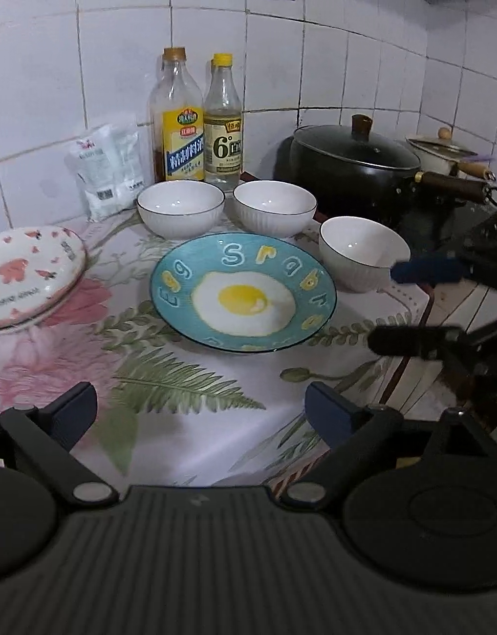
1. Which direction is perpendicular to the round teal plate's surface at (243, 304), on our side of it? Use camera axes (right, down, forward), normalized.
[0.09, -0.71, -0.70]
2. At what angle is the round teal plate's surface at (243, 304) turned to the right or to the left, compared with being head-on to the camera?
7° right.
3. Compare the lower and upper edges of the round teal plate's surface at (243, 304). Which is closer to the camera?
Lower.
